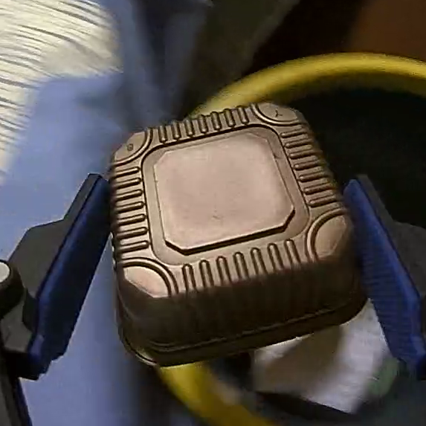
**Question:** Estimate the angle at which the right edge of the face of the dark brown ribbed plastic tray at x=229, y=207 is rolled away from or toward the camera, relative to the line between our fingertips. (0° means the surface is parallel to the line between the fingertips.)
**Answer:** toward the camera by 3°

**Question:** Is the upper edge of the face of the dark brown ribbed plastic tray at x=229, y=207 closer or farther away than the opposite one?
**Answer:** farther away

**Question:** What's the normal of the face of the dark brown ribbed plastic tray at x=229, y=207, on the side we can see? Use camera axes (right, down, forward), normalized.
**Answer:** (-0.08, -0.52, -0.85)

